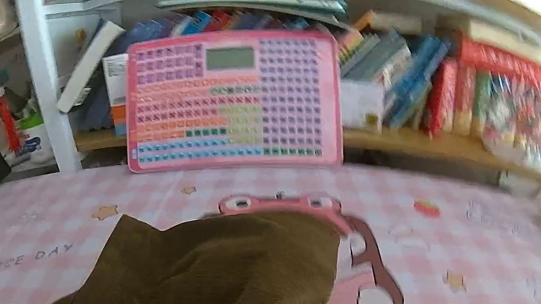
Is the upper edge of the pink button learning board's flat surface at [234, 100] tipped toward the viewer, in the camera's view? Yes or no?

no

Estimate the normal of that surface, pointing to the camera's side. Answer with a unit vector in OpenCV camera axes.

x=0.03, y=-0.09, z=-1.00

